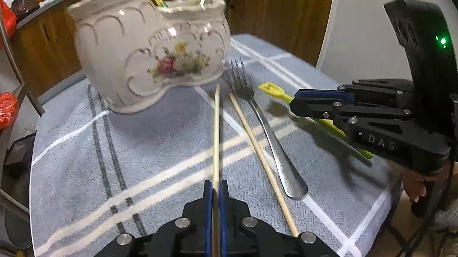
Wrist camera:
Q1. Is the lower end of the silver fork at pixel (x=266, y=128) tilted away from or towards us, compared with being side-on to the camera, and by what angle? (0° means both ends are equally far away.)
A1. towards by 43 degrees

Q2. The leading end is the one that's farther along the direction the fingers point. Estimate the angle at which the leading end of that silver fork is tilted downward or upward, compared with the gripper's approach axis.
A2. up by 36 degrees

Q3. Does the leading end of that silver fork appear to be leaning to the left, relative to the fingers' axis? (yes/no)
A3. yes

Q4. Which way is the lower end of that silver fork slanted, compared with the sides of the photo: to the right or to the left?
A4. right

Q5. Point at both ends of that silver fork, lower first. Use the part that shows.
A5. (x=299, y=198) and (x=227, y=61)

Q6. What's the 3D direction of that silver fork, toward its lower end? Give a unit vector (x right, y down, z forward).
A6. [0.26, 0.72, -0.64]

